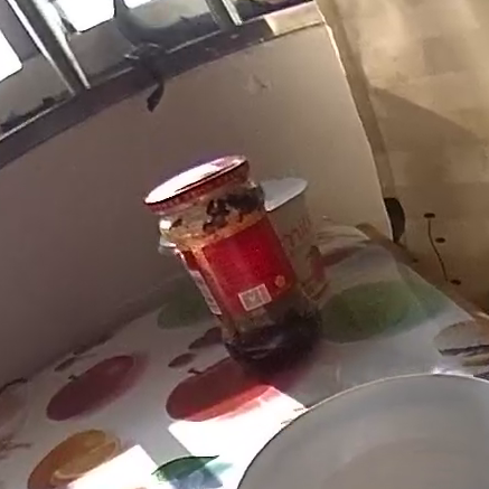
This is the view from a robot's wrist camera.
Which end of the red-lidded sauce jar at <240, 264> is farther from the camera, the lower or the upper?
Lower
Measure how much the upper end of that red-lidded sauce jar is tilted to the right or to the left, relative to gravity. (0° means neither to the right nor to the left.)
0 degrees
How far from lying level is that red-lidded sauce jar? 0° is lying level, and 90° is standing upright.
89 degrees
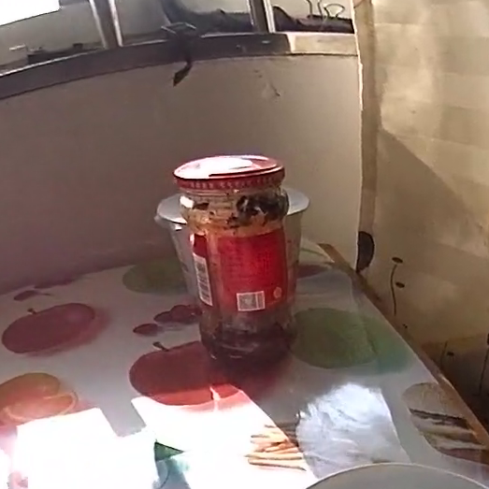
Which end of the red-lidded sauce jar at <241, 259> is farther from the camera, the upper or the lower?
Lower
